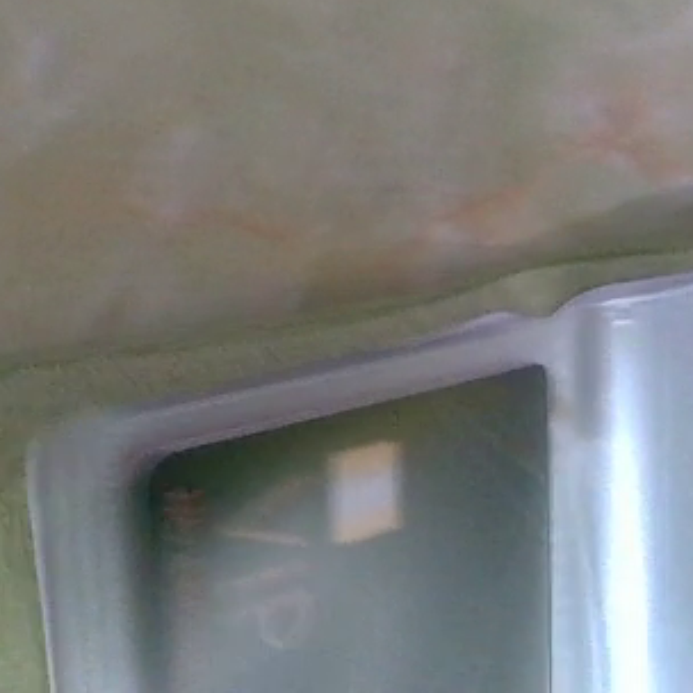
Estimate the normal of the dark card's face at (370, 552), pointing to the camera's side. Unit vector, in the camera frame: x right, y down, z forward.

[0.45, 0.23, -0.86]

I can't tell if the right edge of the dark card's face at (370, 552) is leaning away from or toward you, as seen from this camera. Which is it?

Away from me.

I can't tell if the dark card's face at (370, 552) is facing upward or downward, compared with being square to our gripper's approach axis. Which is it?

Upward.

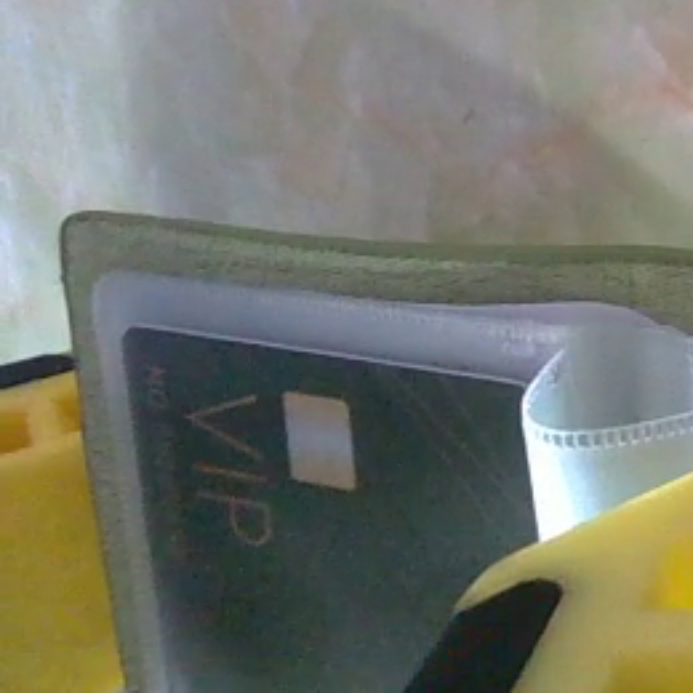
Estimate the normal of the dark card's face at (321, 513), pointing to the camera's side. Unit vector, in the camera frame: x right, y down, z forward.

[-0.65, 0.38, -0.66]

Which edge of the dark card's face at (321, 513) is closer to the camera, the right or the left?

The right edge.

